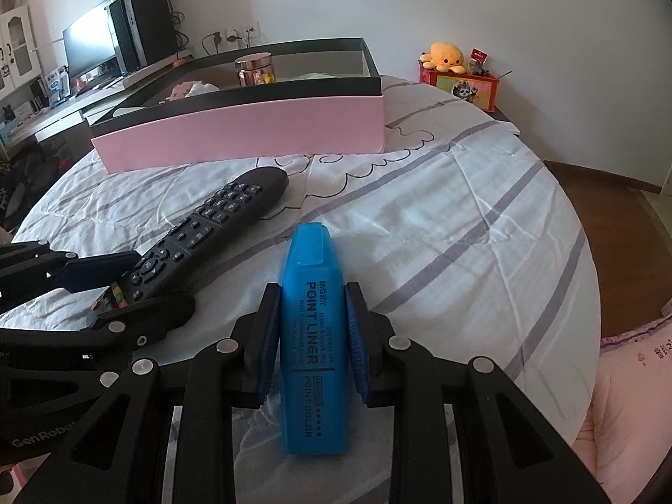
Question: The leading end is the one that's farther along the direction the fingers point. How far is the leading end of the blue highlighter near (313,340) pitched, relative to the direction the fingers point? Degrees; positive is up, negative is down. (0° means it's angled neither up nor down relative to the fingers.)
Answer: 34

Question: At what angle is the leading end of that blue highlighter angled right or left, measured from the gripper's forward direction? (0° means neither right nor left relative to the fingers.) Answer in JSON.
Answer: {"direction": "left", "degrees": 1}

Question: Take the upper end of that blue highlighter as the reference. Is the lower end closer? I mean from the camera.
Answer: Yep

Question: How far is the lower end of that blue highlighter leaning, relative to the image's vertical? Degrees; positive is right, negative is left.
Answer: 1

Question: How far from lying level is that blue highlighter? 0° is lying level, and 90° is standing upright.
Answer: 6 degrees

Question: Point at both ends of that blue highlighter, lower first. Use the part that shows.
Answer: (316,454) and (310,223)

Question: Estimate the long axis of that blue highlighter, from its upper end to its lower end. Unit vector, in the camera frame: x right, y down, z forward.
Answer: x=0.07, y=0.82, z=-0.57

